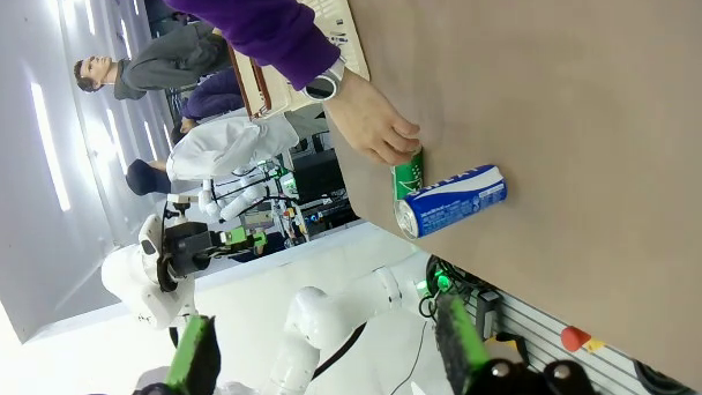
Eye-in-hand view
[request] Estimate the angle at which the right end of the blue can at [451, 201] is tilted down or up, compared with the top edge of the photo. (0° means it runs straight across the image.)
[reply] up by 24°
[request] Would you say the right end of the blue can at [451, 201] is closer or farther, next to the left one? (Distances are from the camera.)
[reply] farther
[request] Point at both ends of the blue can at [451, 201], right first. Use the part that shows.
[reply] [503, 177] and [398, 224]
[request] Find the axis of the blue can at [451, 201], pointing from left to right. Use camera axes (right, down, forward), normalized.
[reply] [0.90, -0.36, 0.24]
